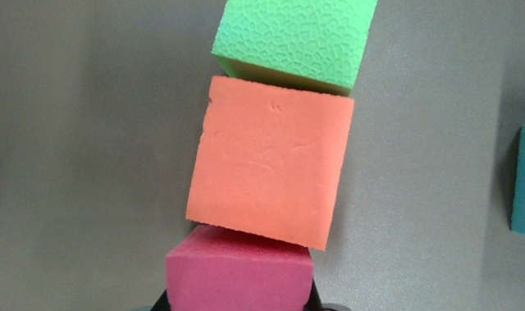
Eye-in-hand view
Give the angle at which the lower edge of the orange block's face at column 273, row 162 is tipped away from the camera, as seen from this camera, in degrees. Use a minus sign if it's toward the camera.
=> -4
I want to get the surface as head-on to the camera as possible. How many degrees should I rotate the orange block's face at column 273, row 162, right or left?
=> Turn it 4° right
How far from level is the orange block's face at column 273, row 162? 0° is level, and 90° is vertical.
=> 1°
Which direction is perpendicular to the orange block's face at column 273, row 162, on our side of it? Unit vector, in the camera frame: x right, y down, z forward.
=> x=-0.11, y=-0.09, z=-0.99
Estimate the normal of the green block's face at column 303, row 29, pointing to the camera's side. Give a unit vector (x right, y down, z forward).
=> x=-0.11, y=-0.10, z=-0.99
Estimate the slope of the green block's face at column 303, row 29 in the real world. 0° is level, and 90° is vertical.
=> 1°
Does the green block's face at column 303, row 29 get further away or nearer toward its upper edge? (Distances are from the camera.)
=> Further away
